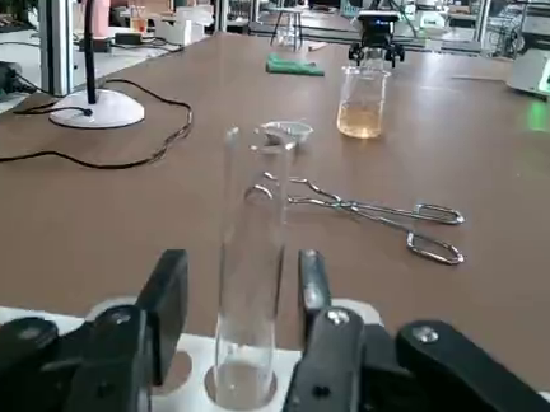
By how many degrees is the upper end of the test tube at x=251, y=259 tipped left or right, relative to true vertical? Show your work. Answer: Ends: upper x=261, y=129; lower x=240, y=409
Axis, lower to upper (right, down, forward): (0.08, -0.94, -0.34)
Up: (0.08, -0.90, -0.43)
Result: 0°.
